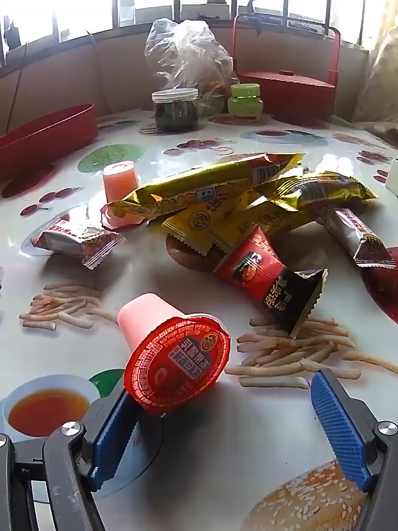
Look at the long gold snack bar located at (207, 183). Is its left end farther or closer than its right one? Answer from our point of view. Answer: closer
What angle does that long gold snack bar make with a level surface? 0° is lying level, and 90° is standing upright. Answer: 4°
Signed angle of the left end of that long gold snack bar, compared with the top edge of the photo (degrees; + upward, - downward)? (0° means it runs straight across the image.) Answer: -17
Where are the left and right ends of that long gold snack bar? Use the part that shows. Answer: (113, 217) and (303, 159)
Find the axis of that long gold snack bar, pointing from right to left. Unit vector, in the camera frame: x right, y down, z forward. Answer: x=-0.90, y=0.38, z=-0.21
